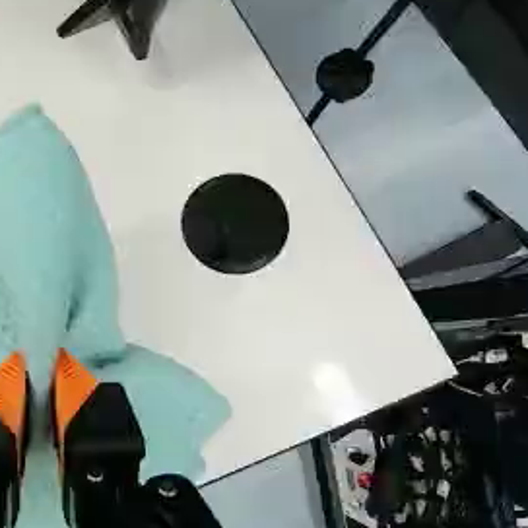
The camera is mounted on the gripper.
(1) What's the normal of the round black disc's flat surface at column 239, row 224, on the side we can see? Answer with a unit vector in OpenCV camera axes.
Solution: (0.30, -0.17, -0.94)
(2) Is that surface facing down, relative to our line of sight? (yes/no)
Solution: no
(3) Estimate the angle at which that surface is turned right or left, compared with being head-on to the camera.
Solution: 15° right
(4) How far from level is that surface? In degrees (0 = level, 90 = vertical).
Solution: 1°
